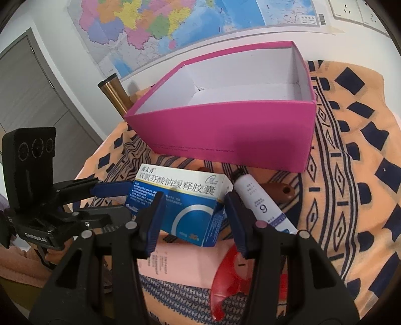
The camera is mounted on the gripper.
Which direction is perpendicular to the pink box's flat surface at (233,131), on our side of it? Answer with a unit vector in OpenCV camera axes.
(-0.41, 0.80, -0.43)

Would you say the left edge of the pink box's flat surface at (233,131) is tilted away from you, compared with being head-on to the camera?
Yes

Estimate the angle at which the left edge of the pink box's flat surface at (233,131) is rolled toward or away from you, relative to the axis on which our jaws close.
25° away

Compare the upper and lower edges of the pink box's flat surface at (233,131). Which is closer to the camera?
Upper

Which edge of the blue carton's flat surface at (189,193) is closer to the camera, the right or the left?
Right

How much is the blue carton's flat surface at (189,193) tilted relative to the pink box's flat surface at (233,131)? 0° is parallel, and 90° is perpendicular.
76°

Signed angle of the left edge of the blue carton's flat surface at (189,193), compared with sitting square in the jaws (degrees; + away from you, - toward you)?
30

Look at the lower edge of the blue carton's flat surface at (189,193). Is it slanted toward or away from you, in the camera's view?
Toward

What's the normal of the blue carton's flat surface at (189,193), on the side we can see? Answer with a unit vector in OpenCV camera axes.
(-0.47, -0.38, -0.80)

